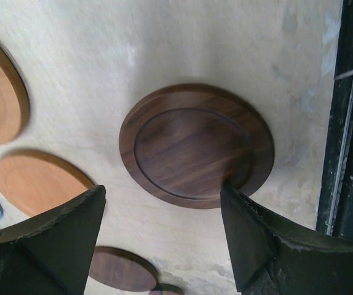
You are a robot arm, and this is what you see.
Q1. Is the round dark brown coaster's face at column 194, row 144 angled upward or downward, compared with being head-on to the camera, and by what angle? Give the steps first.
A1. Normal (right, down, forward): x=-0.18, y=0.59, z=-0.78
Result: Down by 36°

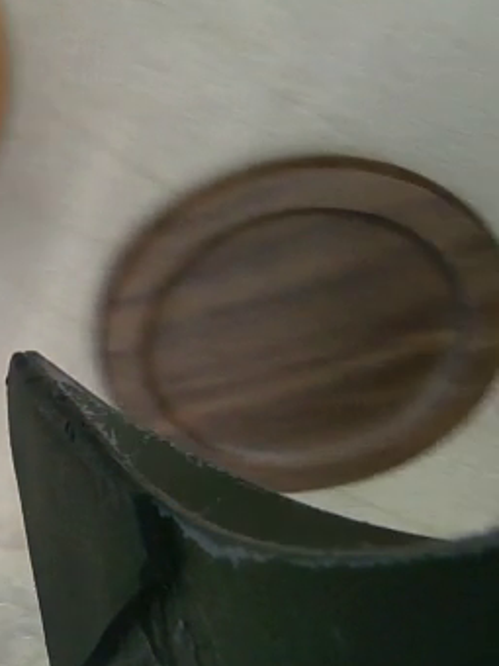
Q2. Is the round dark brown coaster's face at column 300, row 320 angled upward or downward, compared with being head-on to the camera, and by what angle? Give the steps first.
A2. Normal (right, down, forward): x=0.22, y=0.49, z=-0.85
Result: Down by 29°

